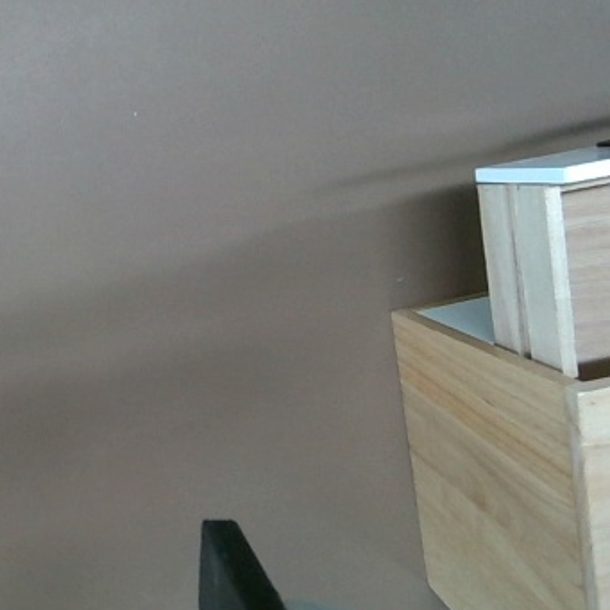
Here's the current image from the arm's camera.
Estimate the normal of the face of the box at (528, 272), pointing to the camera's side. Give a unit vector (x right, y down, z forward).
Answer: [-0.94, 0.18, -0.30]
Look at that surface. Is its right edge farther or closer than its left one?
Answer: closer
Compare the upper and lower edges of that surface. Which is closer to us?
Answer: upper
